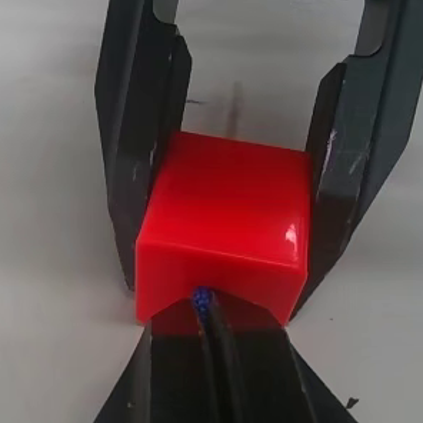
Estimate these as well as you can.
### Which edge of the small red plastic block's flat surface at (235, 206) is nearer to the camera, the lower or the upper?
The lower edge

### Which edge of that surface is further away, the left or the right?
The right edge

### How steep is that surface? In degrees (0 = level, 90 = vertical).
2 degrees

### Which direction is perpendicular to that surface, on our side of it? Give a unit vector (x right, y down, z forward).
[0.08, -0.62, -0.78]

